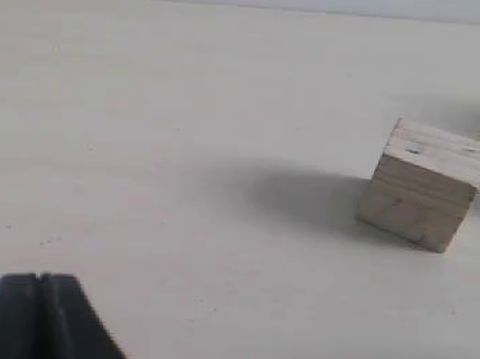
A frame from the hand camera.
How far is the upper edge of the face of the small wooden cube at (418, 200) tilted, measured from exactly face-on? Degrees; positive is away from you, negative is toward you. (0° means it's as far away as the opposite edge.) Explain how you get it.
Normal (right, down, forward): x=-0.34, y=0.45, z=-0.82
Result: -29
